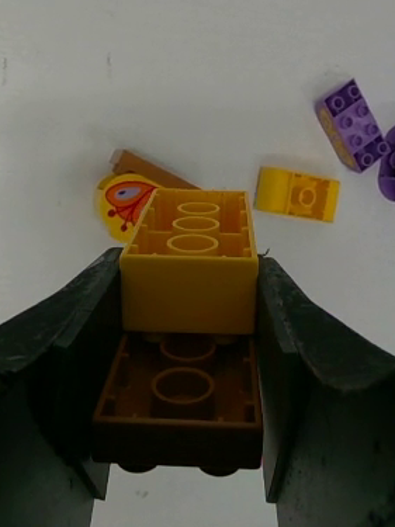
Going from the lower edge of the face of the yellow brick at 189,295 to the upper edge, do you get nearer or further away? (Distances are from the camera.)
nearer
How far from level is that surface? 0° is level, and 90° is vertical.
23°
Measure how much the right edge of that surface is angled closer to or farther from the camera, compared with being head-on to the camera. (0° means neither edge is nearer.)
closer by 5°
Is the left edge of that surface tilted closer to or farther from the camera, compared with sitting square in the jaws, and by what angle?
farther by 2°
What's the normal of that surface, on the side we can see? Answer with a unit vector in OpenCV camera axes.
x=-0.06, y=0.33, z=-0.94
